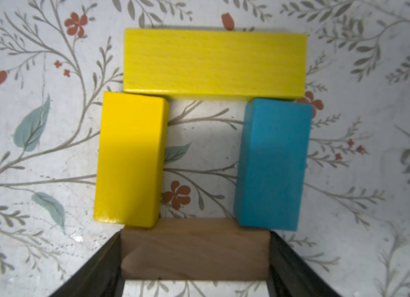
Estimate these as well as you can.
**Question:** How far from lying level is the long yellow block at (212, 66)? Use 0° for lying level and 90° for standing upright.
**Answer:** 0 degrees

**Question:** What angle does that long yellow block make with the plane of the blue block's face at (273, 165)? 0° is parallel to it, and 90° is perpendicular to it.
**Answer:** 1 degree

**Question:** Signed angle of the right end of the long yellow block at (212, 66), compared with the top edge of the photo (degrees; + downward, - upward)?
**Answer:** 4

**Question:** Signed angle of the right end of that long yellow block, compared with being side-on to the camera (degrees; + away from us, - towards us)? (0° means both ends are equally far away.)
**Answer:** 5

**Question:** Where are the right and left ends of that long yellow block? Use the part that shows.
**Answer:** (310, 72) and (120, 61)

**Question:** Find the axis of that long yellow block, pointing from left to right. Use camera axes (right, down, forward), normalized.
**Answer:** x=1.00, y=0.05, z=0.06

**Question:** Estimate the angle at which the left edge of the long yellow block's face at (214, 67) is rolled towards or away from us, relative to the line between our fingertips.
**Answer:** towards by 1 degree

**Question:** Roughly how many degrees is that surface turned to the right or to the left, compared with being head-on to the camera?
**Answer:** right by 6 degrees

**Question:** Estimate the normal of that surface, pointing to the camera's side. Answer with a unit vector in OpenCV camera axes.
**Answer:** x=0.05, y=0.07, z=-1.00

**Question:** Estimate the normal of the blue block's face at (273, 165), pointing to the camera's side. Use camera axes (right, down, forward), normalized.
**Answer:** x=0.04, y=0.06, z=-1.00

